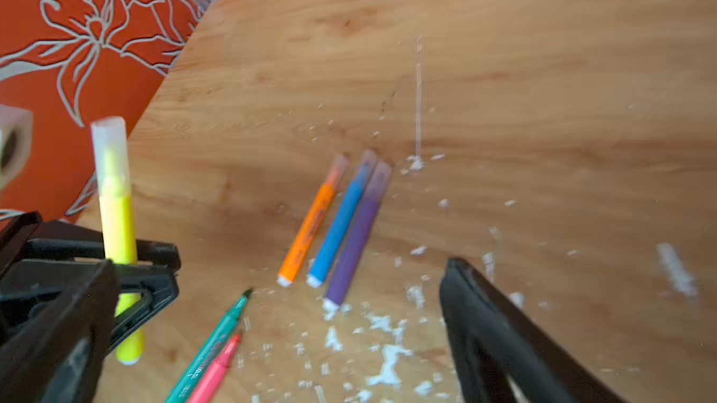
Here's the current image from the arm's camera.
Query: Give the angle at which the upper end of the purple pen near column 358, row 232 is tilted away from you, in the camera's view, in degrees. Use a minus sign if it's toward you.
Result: 12
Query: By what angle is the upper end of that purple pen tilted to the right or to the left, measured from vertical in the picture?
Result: 21 deg right
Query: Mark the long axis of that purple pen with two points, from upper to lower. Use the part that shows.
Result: column 385, row 162 and column 329, row 311
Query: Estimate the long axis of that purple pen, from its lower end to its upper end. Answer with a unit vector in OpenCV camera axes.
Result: [0.40, -0.88, 0.26]
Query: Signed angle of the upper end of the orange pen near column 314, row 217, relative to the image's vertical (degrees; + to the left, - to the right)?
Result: -26
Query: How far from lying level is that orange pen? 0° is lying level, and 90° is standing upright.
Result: 1 deg
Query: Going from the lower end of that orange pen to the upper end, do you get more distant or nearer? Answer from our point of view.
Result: More distant
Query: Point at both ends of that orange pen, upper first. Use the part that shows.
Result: column 344, row 155 and column 282, row 286
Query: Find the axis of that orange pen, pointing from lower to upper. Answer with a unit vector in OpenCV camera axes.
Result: [0.44, -0.87, 0.23]
